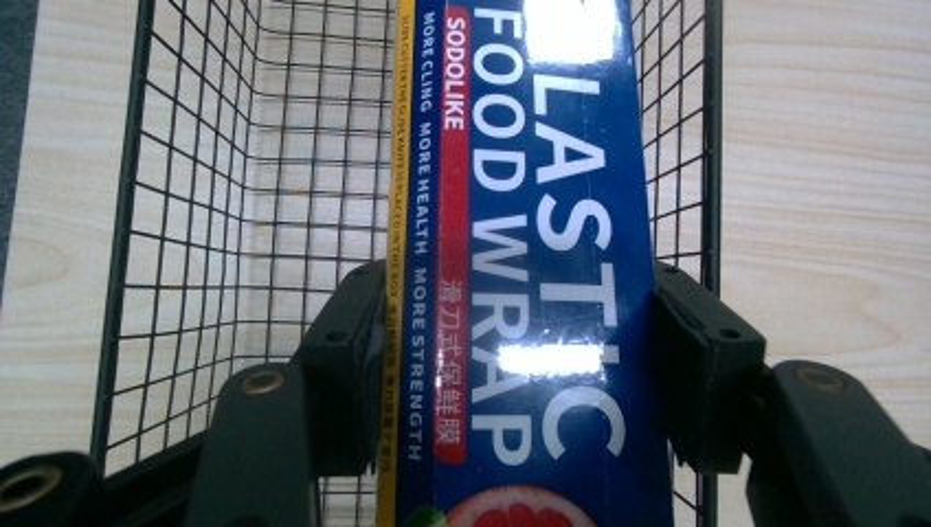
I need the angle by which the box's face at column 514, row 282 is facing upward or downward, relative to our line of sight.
upward by 13 deg
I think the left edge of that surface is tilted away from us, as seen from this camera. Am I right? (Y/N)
N
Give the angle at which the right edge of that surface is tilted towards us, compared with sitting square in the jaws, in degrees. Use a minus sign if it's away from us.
-5
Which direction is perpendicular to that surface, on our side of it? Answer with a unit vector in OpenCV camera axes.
x=0.08, y=-0.25, z=-0.96
